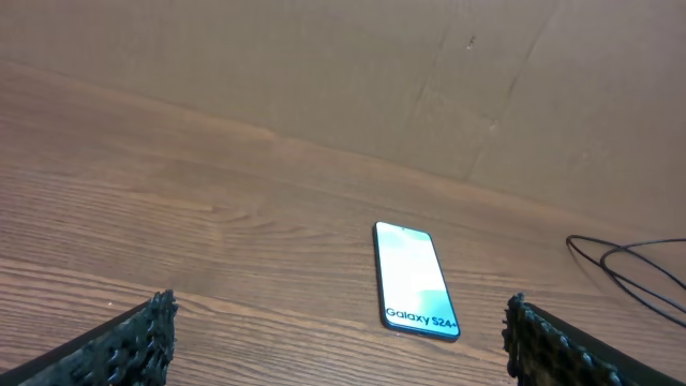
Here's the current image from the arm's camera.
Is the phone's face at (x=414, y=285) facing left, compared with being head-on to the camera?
No
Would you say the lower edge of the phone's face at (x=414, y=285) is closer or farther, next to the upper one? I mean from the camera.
Closer
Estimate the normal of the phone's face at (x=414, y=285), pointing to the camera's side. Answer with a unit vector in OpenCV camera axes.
(0.27, -0.83, -0.50)
